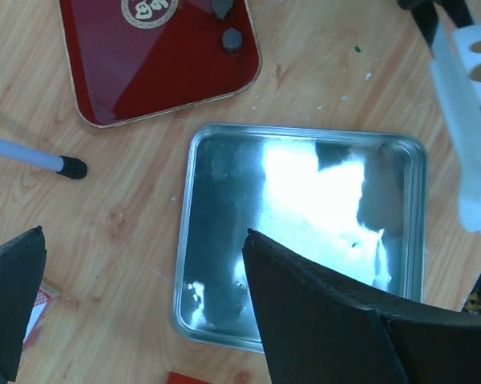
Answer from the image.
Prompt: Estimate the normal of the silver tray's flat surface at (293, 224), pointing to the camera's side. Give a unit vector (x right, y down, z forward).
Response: (0.06, -0.09, -0.99)

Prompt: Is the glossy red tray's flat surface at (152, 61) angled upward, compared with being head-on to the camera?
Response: Yes.

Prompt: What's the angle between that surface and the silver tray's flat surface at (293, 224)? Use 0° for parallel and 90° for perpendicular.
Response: 0°.

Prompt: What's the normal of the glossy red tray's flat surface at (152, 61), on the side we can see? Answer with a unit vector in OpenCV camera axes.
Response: (0.06, -0.10, -0.99)

